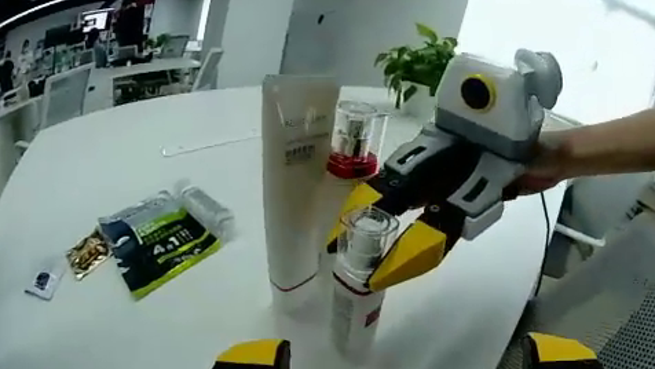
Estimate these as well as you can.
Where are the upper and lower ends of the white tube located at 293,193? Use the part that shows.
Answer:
304,76 and 294,310
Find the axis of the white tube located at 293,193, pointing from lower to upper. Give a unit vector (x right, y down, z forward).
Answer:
(0.09, -0.91, -0.41)
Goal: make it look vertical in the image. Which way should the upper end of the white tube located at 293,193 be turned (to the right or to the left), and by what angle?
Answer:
turn it 2 deg left
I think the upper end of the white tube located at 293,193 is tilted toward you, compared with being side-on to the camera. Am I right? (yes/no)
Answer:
yes
